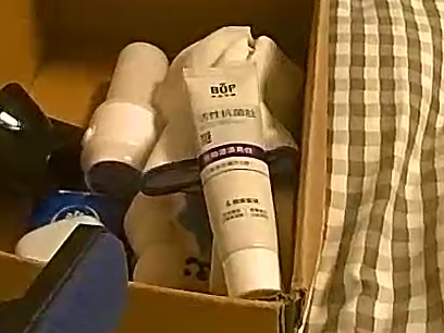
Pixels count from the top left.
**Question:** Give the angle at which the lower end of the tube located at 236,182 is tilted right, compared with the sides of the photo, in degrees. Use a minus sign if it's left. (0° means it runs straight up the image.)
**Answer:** 8

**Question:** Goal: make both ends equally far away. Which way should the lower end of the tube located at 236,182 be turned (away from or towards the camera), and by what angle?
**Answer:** Turn it 41° away from the camera

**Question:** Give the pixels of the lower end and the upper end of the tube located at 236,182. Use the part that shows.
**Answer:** 254,298 and 222,65

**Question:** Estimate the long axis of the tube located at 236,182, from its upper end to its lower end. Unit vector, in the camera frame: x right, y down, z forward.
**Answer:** [0.08, 0.75, -0.65]

